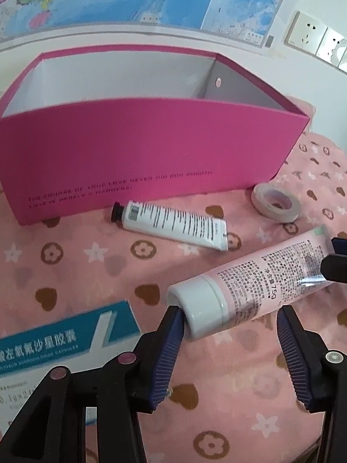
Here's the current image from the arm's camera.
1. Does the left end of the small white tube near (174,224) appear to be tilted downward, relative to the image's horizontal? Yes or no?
no
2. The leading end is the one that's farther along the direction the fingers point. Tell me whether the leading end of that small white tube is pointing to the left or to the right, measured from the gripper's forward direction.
right
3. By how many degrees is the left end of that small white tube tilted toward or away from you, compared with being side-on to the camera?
12° toward
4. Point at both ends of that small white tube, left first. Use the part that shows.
(112,210) and (236,239)
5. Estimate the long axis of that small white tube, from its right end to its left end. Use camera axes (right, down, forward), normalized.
(-0.96, -0.22, -0.19)
